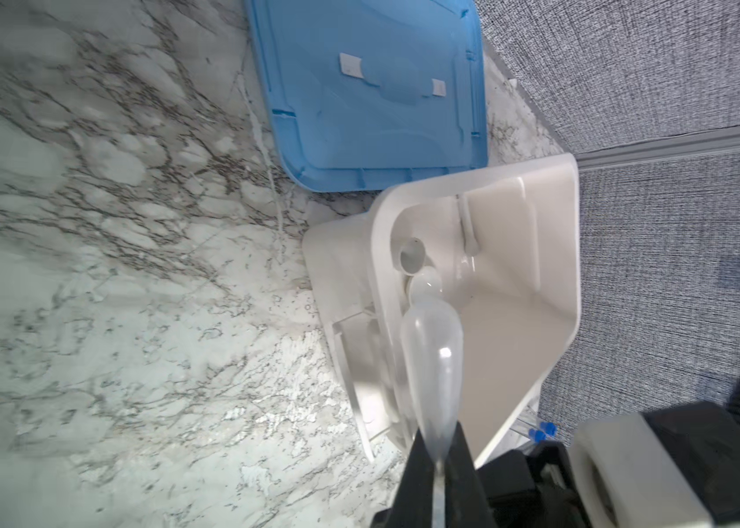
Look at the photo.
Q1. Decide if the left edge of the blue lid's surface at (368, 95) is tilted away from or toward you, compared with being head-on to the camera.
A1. Toward.

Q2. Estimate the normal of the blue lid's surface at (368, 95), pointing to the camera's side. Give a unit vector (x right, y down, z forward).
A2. x=0.55, y=0.08, z=-0.83

